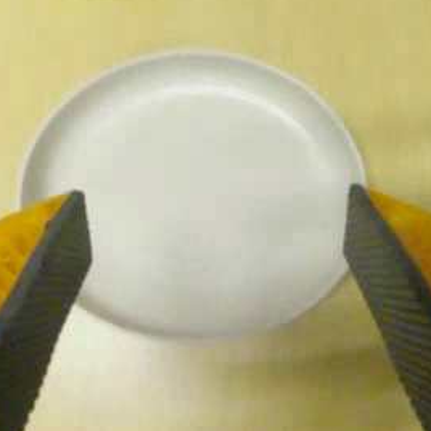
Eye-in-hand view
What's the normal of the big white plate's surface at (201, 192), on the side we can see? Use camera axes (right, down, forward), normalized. x=-0.05, y=-0.22, z=-0.97
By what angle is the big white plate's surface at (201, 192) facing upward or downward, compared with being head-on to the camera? 16° upward.
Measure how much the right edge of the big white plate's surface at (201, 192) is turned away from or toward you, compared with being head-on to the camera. 4° toward me.
